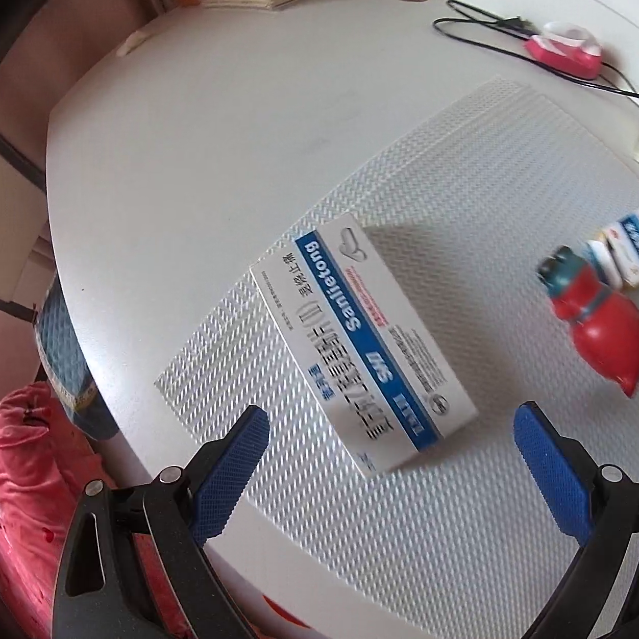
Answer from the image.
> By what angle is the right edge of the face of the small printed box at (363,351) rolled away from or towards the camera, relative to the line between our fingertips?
0°.
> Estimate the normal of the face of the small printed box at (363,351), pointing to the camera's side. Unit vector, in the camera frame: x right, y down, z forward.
x=-0.19, y=-0.21, z=-0.96
